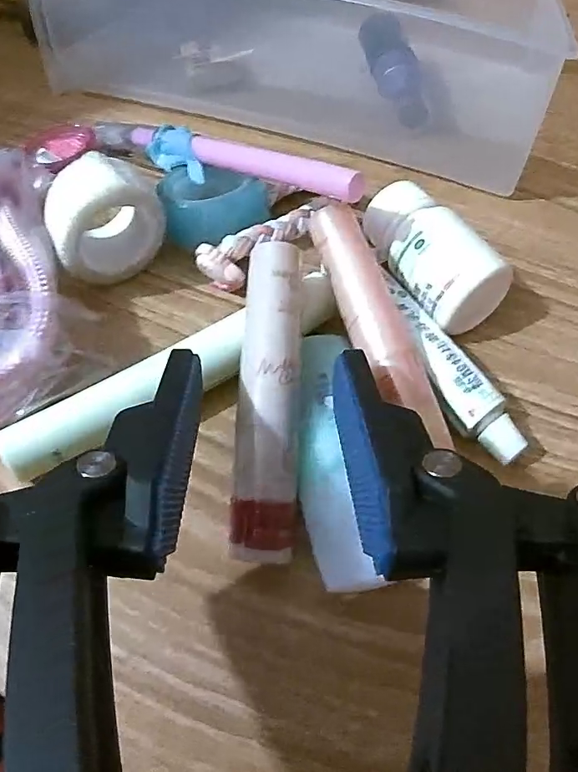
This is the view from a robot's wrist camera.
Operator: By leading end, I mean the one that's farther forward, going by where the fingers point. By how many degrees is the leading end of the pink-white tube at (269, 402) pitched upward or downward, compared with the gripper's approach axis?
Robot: Up by 42 degrees
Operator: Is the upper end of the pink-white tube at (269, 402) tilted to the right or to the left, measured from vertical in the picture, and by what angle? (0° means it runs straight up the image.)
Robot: Right by 3 degrees
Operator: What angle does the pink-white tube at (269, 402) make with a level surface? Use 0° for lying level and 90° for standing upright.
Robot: 12 degrees
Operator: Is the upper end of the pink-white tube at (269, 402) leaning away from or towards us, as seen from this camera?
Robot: Away
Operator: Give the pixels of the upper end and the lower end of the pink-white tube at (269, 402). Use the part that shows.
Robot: (277, 240) and (261, 563)
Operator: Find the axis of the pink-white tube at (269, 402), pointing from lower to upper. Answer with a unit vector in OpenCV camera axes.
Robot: (0.03, -0.95, 0.30)
